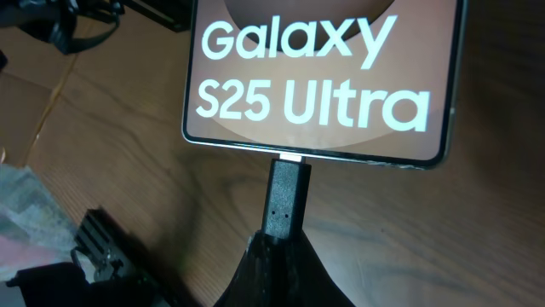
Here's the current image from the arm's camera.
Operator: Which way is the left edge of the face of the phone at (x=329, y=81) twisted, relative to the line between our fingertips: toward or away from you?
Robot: Away.
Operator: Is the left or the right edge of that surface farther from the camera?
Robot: The left edge.
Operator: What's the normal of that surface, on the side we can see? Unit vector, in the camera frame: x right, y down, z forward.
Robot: [-0.35, -0.03, -0.94]
